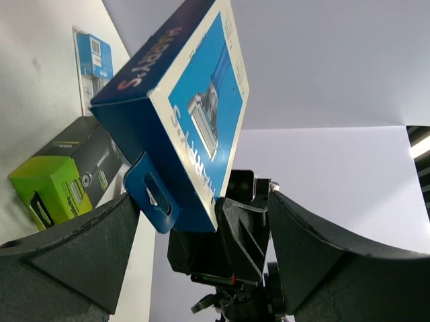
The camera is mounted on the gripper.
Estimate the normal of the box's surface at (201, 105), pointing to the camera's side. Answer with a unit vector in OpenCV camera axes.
[0.94, -0.03, -0.34]
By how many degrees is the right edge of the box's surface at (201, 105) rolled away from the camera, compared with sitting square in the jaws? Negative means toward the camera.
70
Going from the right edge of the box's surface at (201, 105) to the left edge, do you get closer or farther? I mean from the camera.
Closer.
